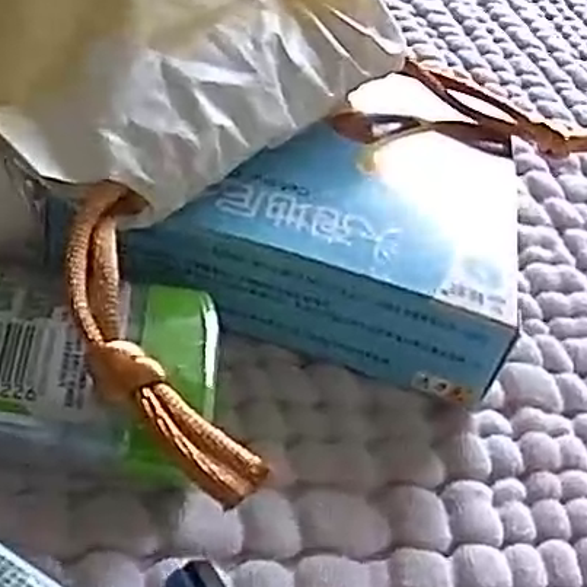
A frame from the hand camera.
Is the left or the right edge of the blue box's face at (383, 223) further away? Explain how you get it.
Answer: Normal (right, down, forward): (0.21, -0.72, -0.66)
Result: Right.
